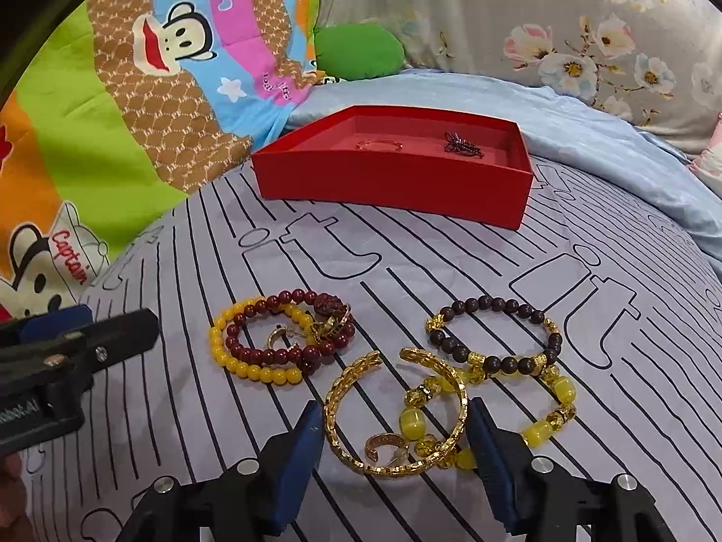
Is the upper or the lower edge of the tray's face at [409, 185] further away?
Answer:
lower
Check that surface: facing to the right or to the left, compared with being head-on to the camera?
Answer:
left
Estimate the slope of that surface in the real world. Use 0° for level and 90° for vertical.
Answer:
89°
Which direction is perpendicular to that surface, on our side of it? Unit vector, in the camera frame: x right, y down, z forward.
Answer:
(-0.35, 0.64, -0.68)
